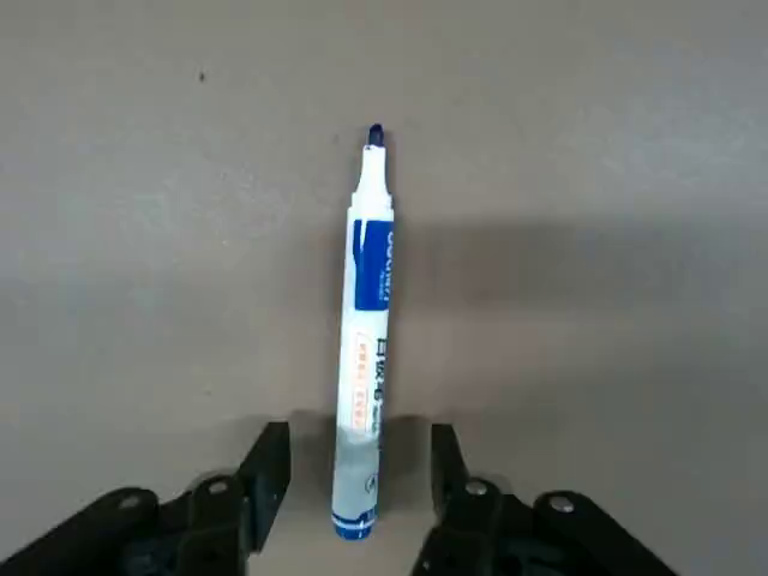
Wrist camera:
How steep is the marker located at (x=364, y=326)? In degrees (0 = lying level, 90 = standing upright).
0°
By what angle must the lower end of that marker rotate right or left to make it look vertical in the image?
turn it right by 3°
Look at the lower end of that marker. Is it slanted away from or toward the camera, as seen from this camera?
away from the camera
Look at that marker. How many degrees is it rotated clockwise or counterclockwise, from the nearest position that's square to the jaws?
clockwise by 3°
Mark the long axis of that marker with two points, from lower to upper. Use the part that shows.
(x=354, y=539) and (x=374, y=125)
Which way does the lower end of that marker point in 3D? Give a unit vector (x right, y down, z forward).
x=-0.05, y=0.99, z=0.09
